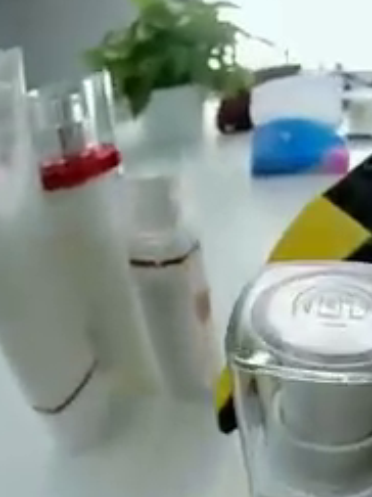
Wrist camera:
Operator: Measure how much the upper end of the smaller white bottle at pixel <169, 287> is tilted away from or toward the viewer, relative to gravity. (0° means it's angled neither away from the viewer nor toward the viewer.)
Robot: 3 degrees away
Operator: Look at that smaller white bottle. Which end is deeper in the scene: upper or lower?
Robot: lower
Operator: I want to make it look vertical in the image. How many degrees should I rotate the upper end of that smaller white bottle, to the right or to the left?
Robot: turn it 13 degrees right
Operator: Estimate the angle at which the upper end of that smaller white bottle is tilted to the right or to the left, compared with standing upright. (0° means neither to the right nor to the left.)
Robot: 1 degree left
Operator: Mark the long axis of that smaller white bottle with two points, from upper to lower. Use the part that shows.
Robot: <147, 175> and <197, 399>
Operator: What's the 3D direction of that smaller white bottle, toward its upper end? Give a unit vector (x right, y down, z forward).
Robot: x=-0.18, y=-0.92, z=-0.35
